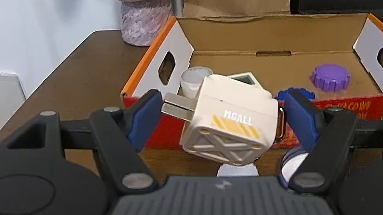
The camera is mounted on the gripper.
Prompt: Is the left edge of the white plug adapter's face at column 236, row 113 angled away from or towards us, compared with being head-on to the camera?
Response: Towards

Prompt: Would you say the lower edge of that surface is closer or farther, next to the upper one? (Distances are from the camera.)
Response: Closer

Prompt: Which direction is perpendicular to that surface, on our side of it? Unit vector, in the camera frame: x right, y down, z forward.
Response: [0.17, -0.48, -0.86]

